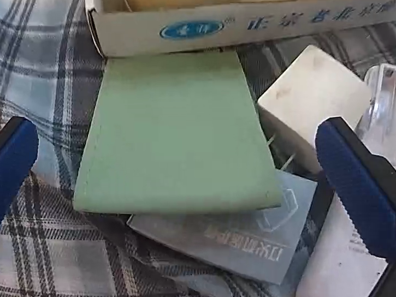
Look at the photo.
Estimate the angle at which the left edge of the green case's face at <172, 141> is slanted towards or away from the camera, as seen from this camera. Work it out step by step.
Normal (right, down, forward): [-0.02, -0.65, -0.76]
Result: away from the camera by 5 degrees
